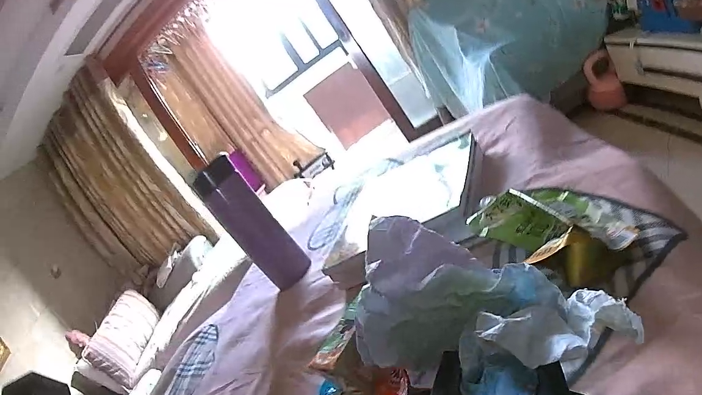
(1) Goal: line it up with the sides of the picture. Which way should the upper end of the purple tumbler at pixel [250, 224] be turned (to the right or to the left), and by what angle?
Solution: turn it 39 degrees right
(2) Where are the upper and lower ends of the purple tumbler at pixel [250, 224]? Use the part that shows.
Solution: [205, 166] and [299, 280]
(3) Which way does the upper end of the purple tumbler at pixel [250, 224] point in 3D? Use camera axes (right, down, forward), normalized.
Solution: x=-0.61, y=-0.77, z=-0.18
